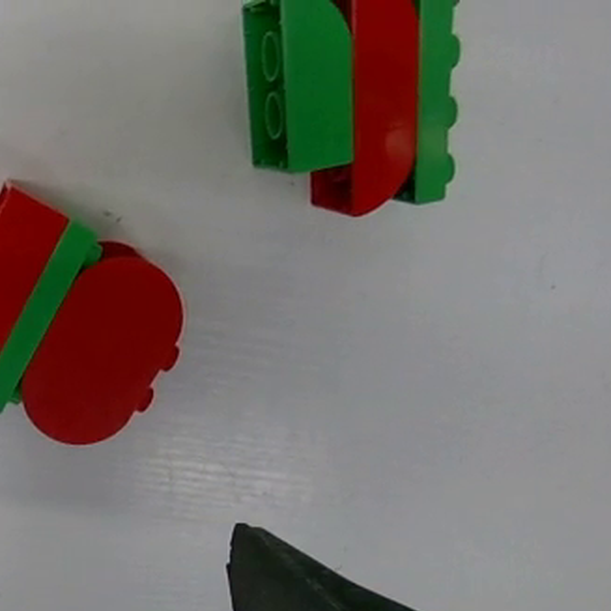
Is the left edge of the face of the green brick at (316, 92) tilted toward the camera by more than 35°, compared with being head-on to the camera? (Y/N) N
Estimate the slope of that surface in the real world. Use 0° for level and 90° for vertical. 1°
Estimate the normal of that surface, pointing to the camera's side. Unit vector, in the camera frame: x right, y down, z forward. (0.39, 0.22, -0.89)
